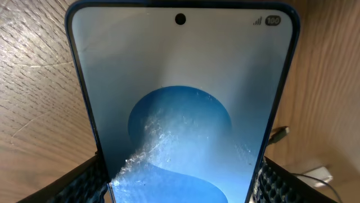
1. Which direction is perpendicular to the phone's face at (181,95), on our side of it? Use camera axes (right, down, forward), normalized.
(-0.06, 0.41, -0.91)
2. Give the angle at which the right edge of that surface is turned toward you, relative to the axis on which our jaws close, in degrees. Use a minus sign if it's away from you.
3
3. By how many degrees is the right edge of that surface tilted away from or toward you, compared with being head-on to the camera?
3 deg toward me
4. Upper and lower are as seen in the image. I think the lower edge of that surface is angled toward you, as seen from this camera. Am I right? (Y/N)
N
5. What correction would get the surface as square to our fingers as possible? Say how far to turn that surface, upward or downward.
turn it 2 deg downward
